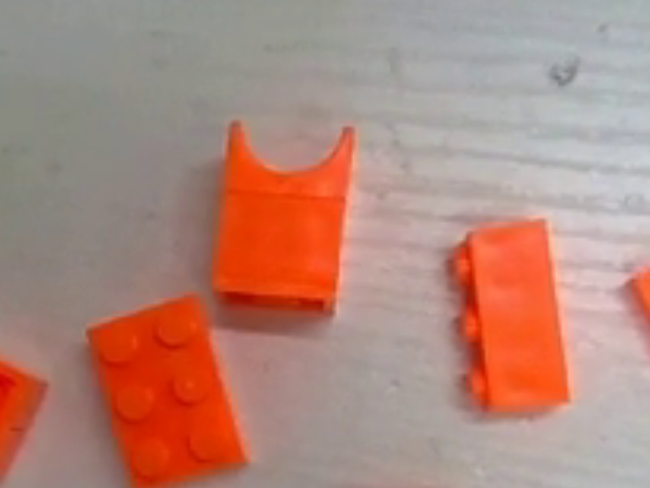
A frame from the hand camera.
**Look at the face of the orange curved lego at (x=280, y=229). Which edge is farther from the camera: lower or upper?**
upper

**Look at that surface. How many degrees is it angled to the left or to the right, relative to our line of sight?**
left by 3 degrees

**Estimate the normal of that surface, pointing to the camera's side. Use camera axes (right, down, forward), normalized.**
(-0.02, -0.15, -0.99)

